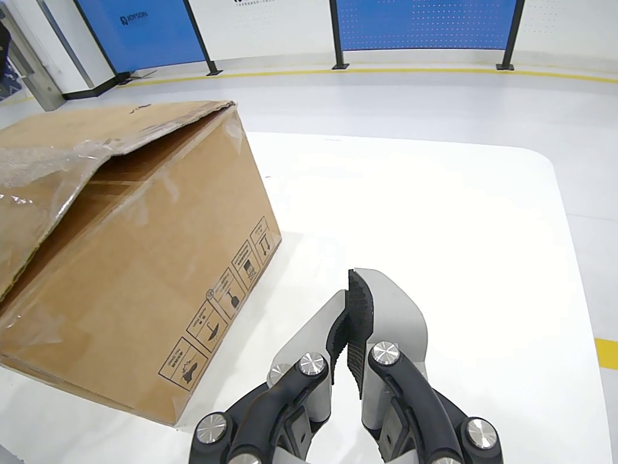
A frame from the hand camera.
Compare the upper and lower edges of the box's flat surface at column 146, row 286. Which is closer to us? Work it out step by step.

Normal (right, down, forward): x=0.91, y=0.13, z=-0.39
Result: the upper edge

